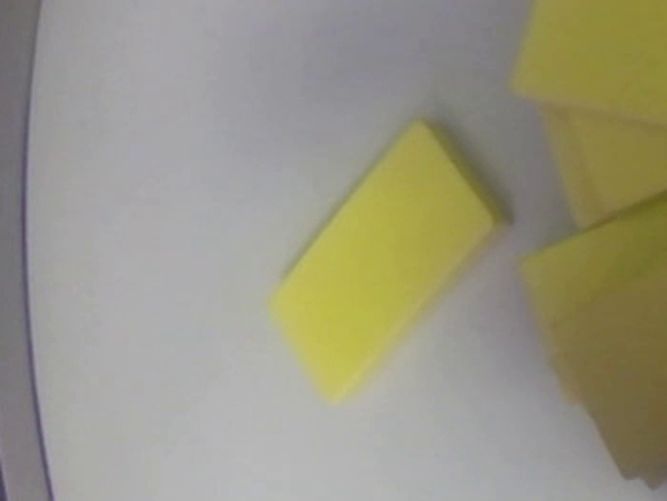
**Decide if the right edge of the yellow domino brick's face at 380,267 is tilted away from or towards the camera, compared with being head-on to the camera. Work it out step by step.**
Normal (right, down, forward): [-0.62, -0.01, -0.78]
Result: Towards the camera

